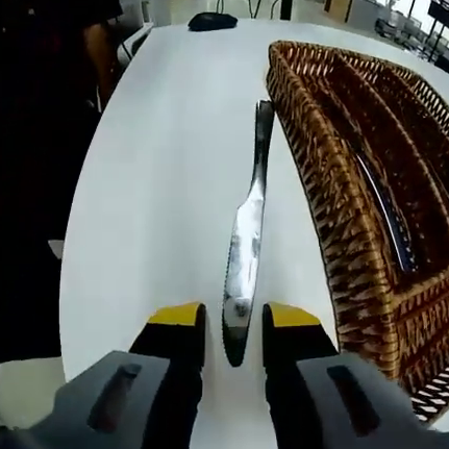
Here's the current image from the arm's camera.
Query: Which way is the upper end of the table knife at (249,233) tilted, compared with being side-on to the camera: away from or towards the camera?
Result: Away from the camera.
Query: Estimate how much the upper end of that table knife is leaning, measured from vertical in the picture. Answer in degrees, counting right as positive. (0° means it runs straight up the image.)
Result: 8
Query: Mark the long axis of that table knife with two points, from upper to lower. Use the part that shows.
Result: (266,100) and (226,365)
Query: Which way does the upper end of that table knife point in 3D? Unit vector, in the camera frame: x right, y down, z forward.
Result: x=0.18, y=-0.91, z=0.37
